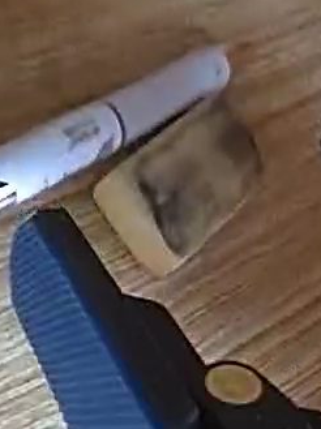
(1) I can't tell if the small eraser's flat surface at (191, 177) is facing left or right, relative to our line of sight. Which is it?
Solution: Right
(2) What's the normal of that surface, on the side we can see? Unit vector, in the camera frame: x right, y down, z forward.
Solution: [0.54, -0.34, -0.77]
